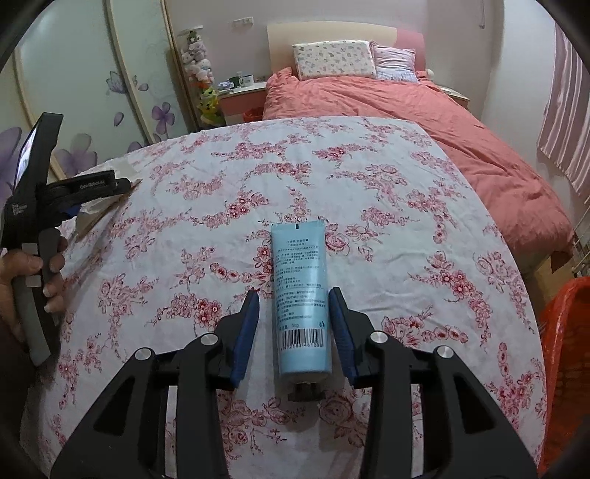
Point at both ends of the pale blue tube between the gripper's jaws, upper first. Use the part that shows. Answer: (294,222) and (306,400)
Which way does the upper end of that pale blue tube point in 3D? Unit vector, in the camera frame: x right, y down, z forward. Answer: [-0.05, -0.77, 0.64]
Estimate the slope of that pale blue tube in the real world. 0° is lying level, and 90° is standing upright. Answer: 1 degree
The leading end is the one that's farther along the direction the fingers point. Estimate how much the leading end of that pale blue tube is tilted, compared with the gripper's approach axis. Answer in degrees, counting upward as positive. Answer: 35
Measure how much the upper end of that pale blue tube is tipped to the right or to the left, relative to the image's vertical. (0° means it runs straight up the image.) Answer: Left by 4 degrees
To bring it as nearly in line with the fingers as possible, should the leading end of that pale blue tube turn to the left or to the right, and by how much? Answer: Turn it right by 4 degrees
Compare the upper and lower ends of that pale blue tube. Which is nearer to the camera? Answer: Lower
